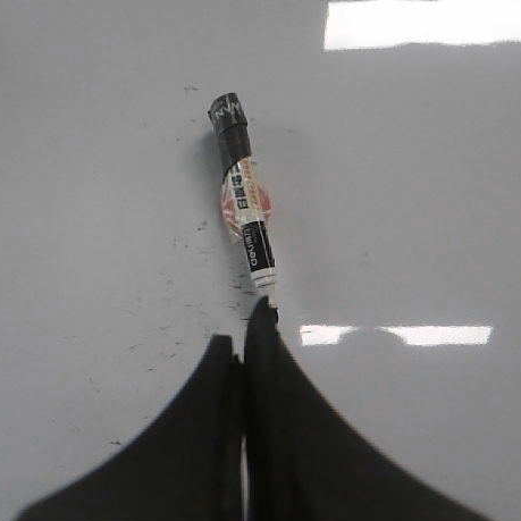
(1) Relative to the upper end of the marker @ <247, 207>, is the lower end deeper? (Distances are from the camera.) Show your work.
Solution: Ends: lower <271, 317>; upper <222, 95>
Axis, upper to lower (right, down, forward): [0.21, 0.97, -0.15]
Result: no
